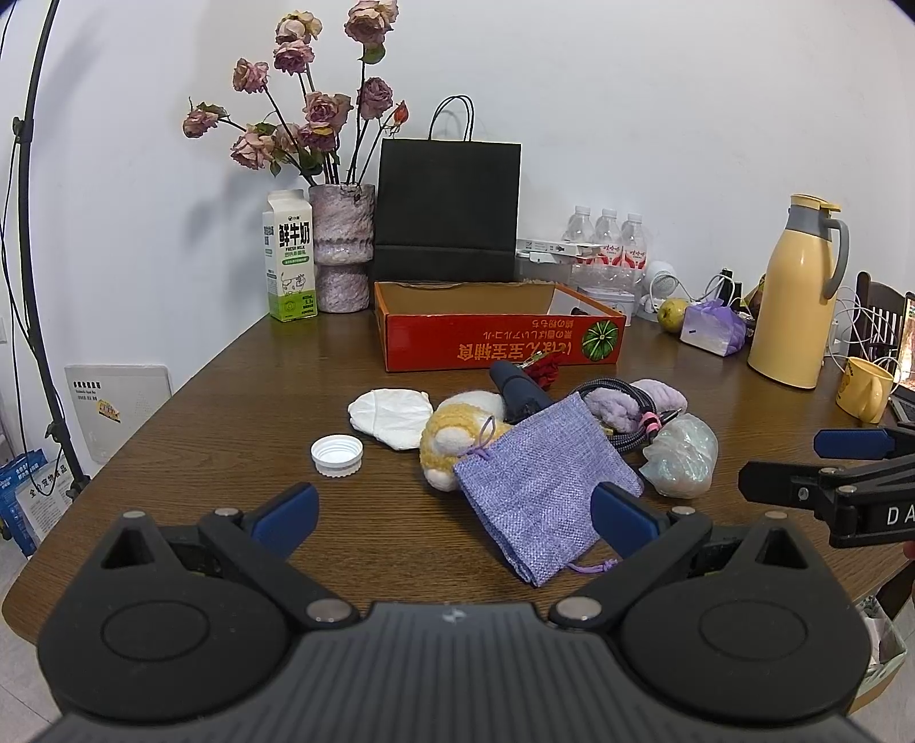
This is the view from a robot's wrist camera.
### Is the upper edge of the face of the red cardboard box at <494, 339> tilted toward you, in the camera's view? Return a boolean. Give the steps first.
Normal (right, down, forward): x=0.23, y=0.42, z=-0.88
Result: true

